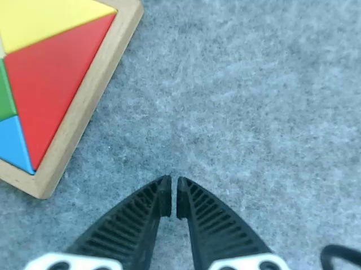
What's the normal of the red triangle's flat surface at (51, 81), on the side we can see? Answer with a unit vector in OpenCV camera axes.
x=-0.07, y=-0.13, z=-0.99
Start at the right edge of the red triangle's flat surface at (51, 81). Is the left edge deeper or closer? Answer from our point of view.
Deeper
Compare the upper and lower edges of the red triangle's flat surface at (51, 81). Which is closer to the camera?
Lower
